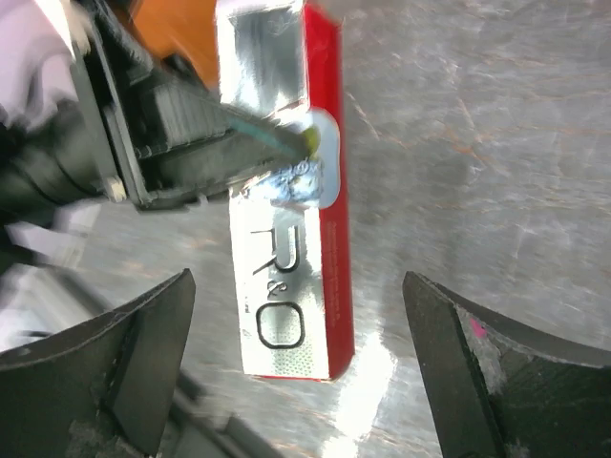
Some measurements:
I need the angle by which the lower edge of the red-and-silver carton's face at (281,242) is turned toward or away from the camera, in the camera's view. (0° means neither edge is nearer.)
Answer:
away by 3°
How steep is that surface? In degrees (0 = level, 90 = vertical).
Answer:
18°
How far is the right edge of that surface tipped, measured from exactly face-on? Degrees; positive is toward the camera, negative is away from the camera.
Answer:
25
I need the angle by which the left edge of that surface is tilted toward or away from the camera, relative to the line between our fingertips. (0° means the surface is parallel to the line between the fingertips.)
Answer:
away by 21°
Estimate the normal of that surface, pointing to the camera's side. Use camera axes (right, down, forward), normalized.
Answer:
(-0.35, 0.01, -0.93)
